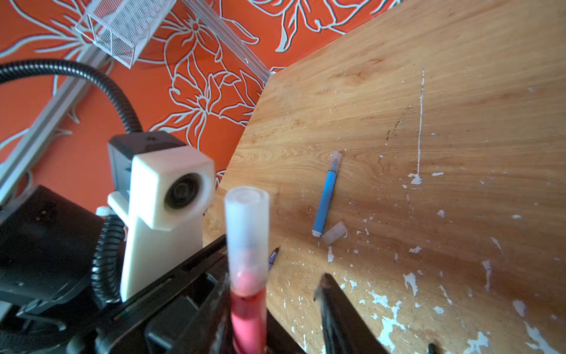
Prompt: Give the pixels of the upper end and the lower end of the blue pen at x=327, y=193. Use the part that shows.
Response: x=337, y=151 and x=316, y=236

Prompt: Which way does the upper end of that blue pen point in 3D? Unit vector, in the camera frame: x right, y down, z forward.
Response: [0.32, -0.89, 0.31]

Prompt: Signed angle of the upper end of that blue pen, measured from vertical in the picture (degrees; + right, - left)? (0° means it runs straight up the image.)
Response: 14

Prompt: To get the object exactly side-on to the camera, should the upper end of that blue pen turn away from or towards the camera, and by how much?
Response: Turn it 18 degrees towards the camera

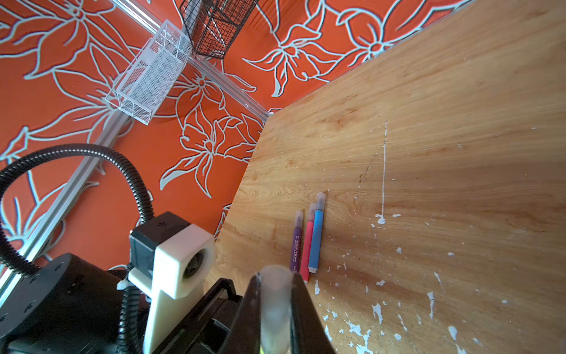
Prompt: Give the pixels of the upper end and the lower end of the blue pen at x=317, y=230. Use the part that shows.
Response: x=322, y=192 and x=312, y=273

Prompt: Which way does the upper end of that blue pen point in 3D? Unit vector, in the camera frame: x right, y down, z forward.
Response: [0.21, -0.86, 0.47]

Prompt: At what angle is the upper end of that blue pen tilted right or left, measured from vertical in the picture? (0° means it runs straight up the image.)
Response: 7 degrees right

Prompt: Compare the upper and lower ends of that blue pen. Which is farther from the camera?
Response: Upper

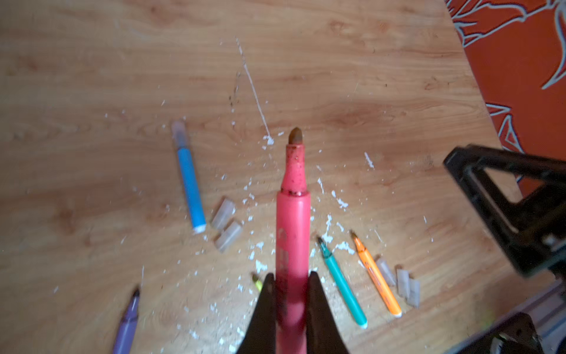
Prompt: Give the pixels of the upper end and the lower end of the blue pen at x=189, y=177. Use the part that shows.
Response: x=177, y=121 and x=201, y=232

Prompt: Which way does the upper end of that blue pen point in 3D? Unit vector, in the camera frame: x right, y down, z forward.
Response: [-0.31, -0.94, 0.16]

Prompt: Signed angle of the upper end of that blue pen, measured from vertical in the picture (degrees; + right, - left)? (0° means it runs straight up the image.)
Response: -12

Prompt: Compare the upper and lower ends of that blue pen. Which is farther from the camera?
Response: Upper

